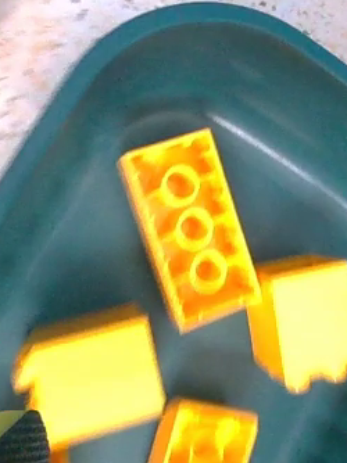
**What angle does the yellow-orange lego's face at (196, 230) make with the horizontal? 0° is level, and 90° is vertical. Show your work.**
Normal (right, down, forward): (0.09, 0.04, -1.00)
Up: (0.22, 0.01, -0.98)
Result: 8°

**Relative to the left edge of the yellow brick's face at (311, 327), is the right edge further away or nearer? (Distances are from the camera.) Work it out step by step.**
Normal (right, down, forward): (0.20, 0.04, -0.98)
Result: Further away

